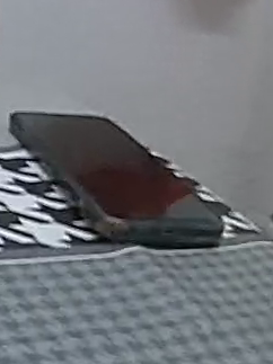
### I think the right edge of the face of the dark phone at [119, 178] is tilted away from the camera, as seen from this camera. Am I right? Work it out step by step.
Normal (right, down, forward): [0.19, -0.91, -0.36]
Result: Yep.

